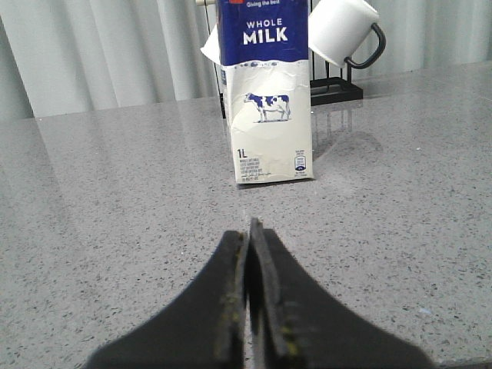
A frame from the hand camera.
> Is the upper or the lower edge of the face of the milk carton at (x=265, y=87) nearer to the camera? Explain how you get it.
Normal (right, down, forward): x=-0.02, y=0.40, z=-0.92
Result: Upper.
